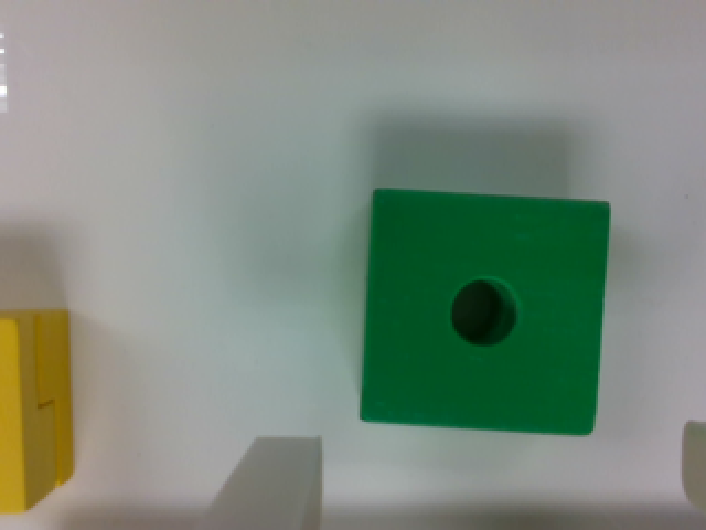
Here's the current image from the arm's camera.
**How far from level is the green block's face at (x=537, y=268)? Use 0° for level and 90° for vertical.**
1 degree

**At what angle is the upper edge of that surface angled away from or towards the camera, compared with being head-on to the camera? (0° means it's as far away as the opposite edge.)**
2 degrees towards

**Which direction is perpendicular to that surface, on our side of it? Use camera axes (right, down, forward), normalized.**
[-0.01, 0.03, -1.00]

